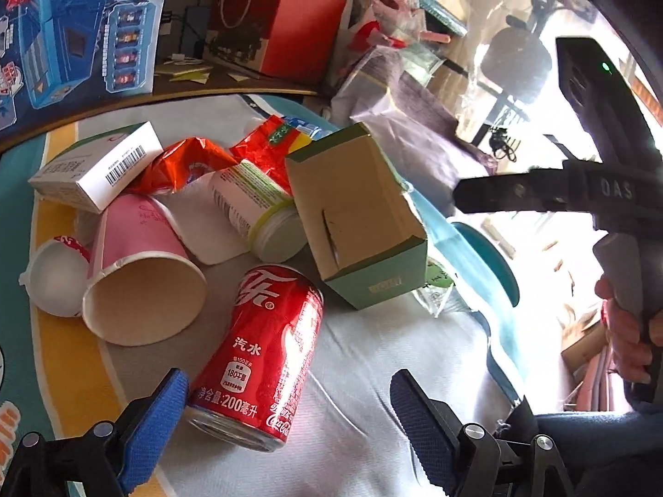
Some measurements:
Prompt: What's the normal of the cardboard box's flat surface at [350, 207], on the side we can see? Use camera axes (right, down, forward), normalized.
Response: x=-0.35, y=-0.25, z=-0.90

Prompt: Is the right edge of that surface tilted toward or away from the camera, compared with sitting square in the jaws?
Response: toward the camera

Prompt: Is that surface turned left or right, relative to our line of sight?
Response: left

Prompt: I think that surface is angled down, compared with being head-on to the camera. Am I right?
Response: nope

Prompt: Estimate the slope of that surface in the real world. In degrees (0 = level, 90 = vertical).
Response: 51 degrees

